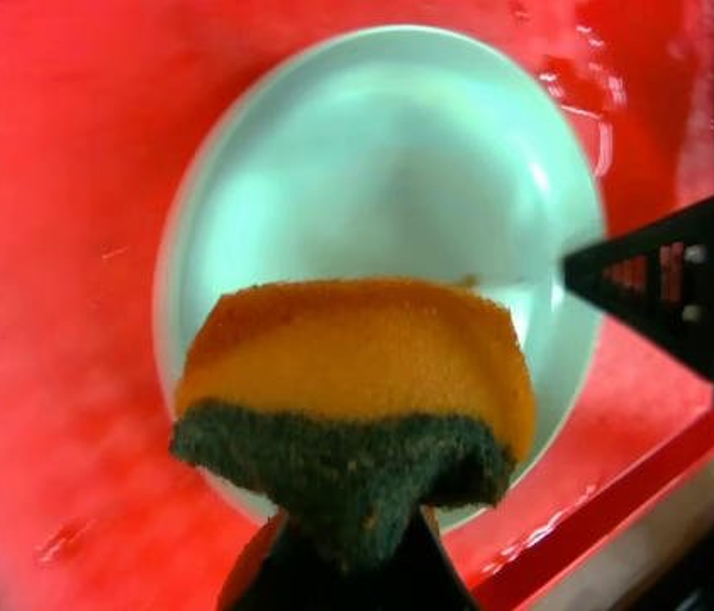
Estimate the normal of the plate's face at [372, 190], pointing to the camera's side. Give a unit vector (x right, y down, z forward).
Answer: (0.46, 0.16, -0.87)
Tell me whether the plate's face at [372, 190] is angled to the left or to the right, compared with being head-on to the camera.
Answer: to the right
